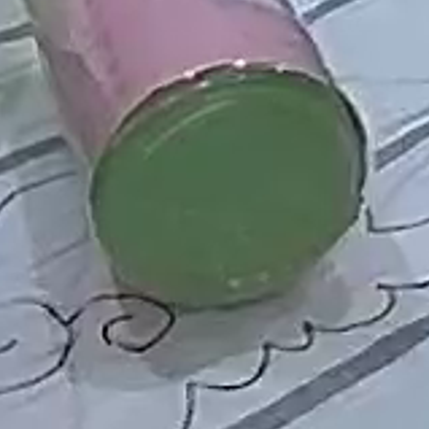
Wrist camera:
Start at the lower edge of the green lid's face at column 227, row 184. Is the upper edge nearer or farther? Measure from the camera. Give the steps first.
Normal (right, down, forward): (0.21, 0.49, -0.85)
Result: nearer
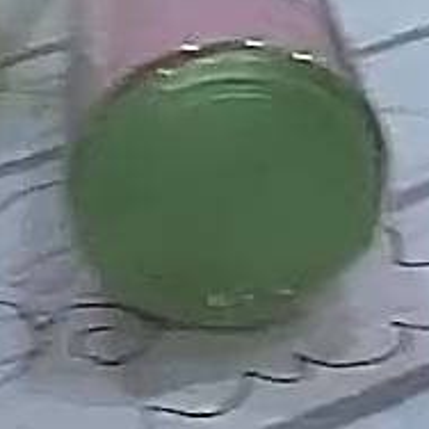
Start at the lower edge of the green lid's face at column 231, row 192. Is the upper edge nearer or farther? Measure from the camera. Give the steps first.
Normal (right, down, forward): (0.11, 0.45, -0.89)
Result: nearer
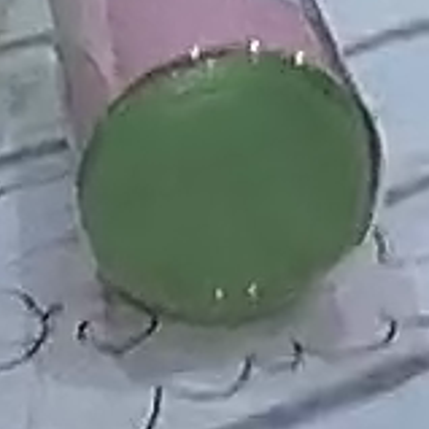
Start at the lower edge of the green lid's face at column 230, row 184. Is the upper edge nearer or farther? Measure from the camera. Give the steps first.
Normal (right, down, forward): (0.13, 0.43, -0.89)
Result: nearer
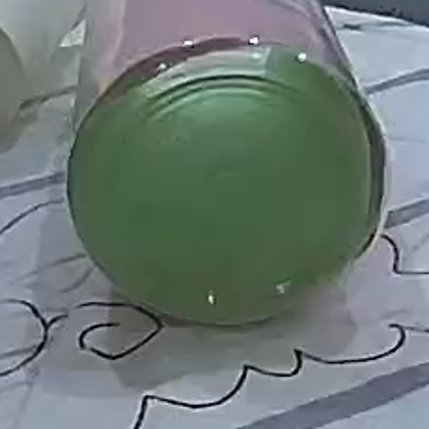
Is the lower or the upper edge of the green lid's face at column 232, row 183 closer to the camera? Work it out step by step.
Normal (right, down, forward): (0.07, 0.38, -0.92)
Result: the upper edge
